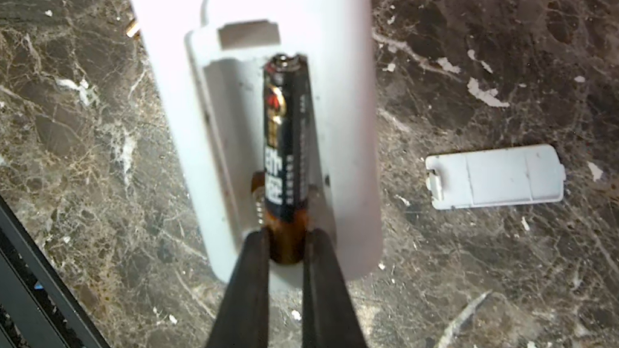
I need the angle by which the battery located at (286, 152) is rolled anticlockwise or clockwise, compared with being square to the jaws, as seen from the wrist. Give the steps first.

Ends: upper (285, 54); lower (286, 264)
Axis, lower to upper (right, down, forward): (0.01, -0.89, -0.46)
Fingers: (-0.06, -0.72, 0.69)
Result: 0°

